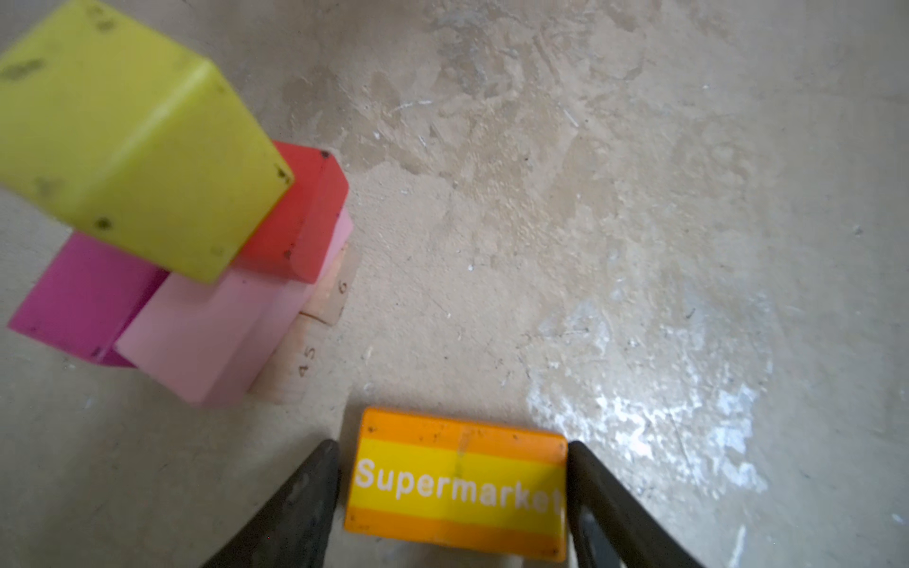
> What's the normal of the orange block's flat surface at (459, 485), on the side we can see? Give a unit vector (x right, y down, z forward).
[-0.02, -0.26, -0.96]
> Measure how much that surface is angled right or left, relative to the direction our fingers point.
left by 3°
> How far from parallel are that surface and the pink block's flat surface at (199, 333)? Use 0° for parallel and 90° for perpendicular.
2°
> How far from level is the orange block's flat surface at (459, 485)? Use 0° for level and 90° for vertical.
2°
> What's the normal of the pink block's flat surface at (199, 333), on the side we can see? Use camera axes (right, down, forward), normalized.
[0.01, -0.28, -0.96]
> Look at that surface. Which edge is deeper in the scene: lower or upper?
the upper edge
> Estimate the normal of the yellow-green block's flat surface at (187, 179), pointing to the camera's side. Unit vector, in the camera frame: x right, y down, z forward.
[0.87, 0.49, -0.11]
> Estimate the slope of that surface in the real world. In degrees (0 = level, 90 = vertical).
89°
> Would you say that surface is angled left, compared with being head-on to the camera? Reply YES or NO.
NO
